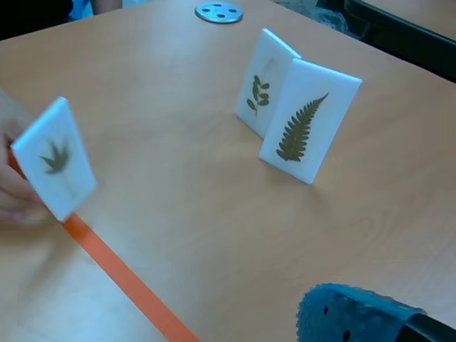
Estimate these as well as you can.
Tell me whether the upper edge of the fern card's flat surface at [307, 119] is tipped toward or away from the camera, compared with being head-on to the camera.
Toward.
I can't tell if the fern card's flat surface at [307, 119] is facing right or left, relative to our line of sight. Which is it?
Left.
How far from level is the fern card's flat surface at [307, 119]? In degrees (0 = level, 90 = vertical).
85 degrees.
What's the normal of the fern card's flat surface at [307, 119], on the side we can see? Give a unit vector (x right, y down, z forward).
x=-0.48, y=0.36, z=-0.80
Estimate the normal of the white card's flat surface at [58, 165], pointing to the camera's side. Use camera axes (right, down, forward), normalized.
x=0.93, y=0.21, z=-0.29
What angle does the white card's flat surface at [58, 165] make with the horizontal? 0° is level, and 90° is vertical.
77 degrees.
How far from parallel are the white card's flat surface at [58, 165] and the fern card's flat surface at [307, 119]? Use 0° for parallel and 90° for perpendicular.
82 degrees.
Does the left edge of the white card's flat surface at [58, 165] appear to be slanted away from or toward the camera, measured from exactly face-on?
Toward.
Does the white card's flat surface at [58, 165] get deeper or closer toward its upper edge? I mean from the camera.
Closer.
